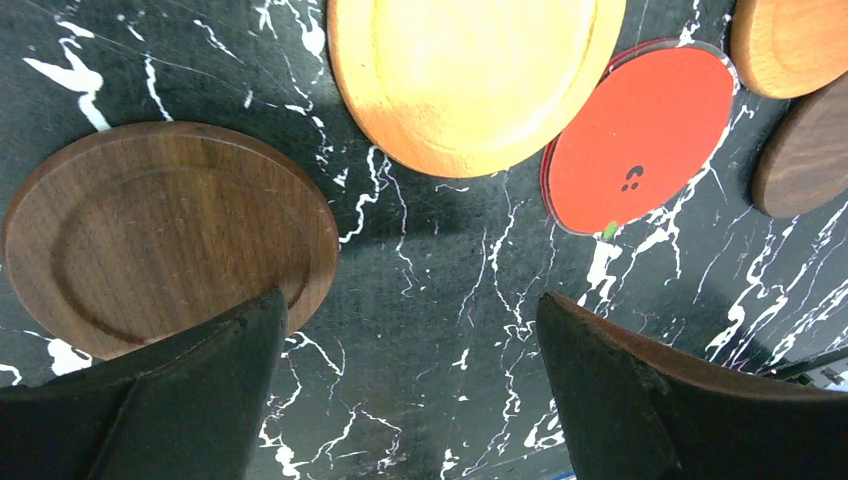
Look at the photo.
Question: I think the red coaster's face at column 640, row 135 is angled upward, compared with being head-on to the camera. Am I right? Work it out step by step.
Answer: Normal (right, down, forward): [0.34, 0.56, -0.76]
Result: Nope.

